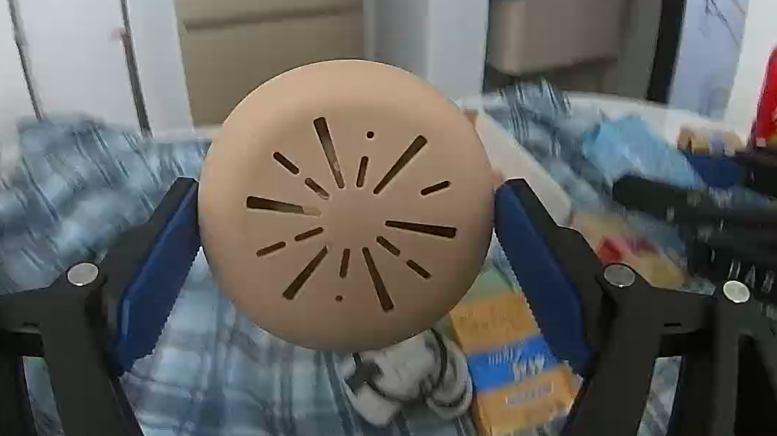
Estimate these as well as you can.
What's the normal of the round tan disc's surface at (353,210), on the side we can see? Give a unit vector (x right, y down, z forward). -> [0.16, 0.22, -0.96]
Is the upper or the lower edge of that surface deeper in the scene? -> Lower
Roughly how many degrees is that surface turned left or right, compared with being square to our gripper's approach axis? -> Right by 4 degrees
